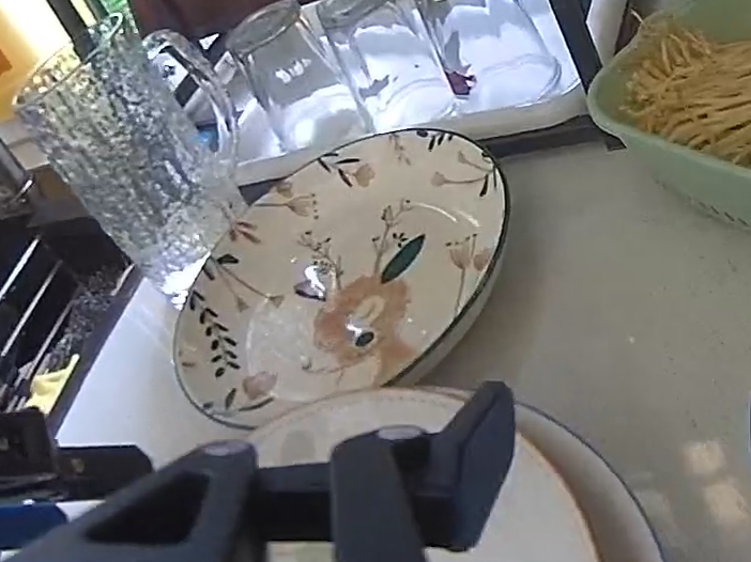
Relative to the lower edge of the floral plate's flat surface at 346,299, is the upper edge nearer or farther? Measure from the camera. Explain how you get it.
Normal (right, down, forward): [-0.48, -0.63, -0.60]
Result: farther

